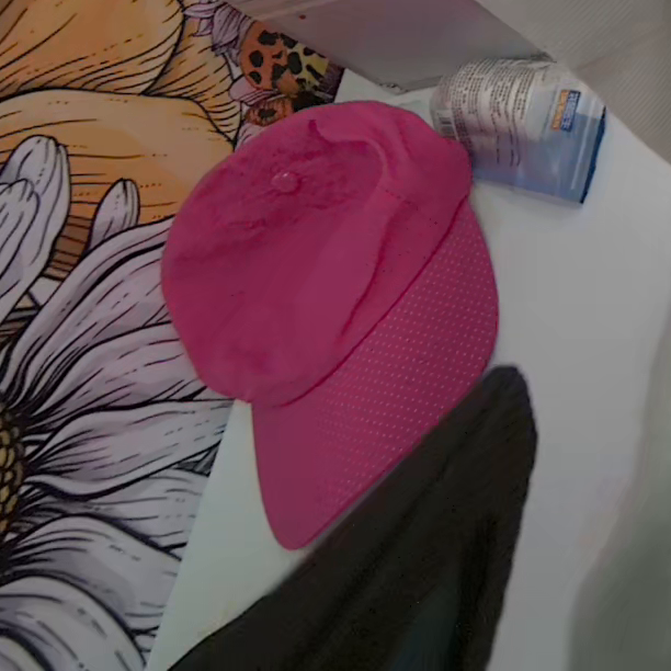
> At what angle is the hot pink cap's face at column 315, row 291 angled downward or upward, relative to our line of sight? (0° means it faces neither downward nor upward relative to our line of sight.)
Down by 6 degrees
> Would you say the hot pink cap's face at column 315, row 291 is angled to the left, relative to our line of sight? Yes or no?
Yes
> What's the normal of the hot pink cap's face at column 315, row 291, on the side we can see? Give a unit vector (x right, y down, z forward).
[-0.73, 0.11, -0.67]
